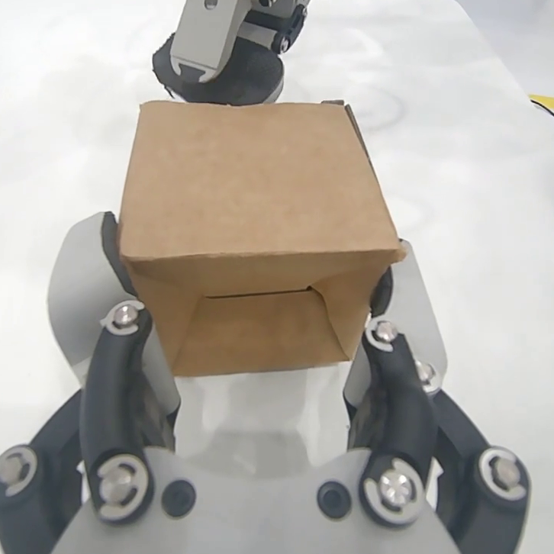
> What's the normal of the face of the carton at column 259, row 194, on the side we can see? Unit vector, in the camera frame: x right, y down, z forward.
[0.05, -0.56, -0.82]
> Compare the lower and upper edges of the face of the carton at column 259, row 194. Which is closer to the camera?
lower
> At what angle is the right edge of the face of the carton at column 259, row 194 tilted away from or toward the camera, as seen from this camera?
1° away
